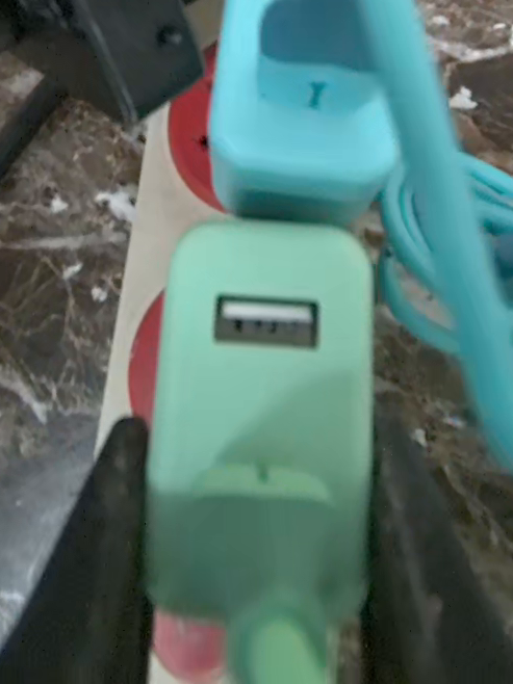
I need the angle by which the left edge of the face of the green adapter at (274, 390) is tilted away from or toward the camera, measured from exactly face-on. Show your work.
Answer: Normal (right, down, forward): x=0.01, y=-0.02, z=-1.00
Result: 2° toward
